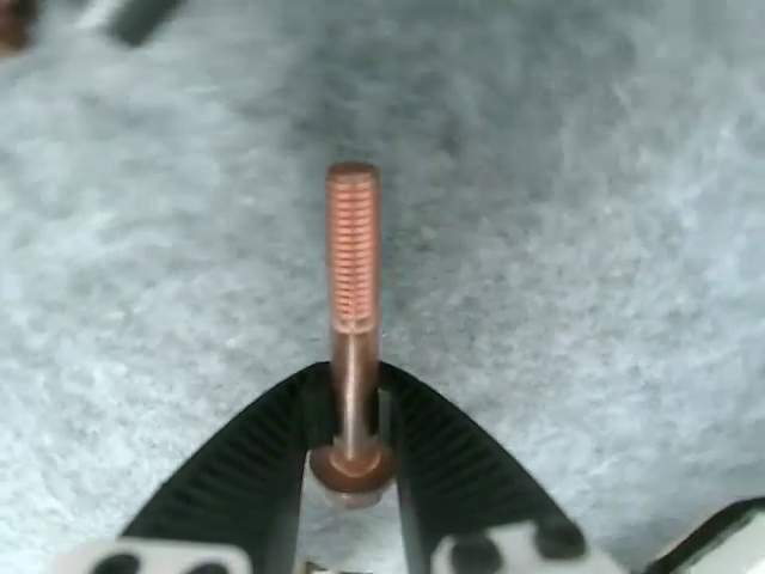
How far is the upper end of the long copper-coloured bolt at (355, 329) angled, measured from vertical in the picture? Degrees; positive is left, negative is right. 2
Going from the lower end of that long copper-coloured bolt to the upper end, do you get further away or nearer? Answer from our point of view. Nearer.
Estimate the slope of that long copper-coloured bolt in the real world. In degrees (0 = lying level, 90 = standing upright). 11 deg.
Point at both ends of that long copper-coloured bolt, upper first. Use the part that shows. (349, 162) and (361, 505)
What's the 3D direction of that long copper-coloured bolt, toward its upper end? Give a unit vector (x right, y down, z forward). [0.00, -0.88, -0.47]
